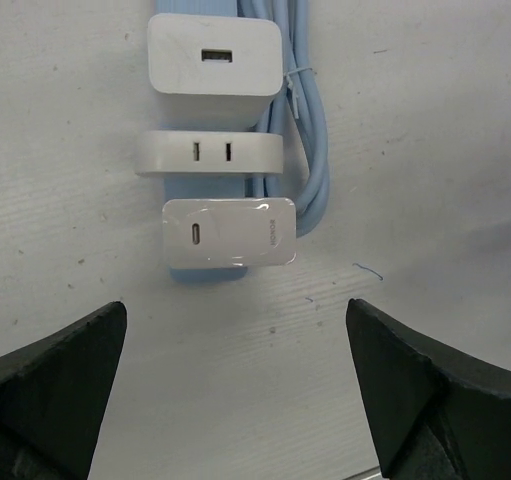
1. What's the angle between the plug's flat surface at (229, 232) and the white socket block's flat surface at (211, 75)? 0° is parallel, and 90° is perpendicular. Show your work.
Normal (right, down, forward): (0.18, 0.05, -0.98)
Other normal: (0.17, 0.04, -0.98)
Result: 1 degree
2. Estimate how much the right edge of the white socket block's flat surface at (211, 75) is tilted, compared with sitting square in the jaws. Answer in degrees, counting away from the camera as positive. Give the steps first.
Normal (right, down, forward): (0.17, 0.04, -0.98)
Line between the fingertips: (1.00, 0.00, 0.01)
Result: 10
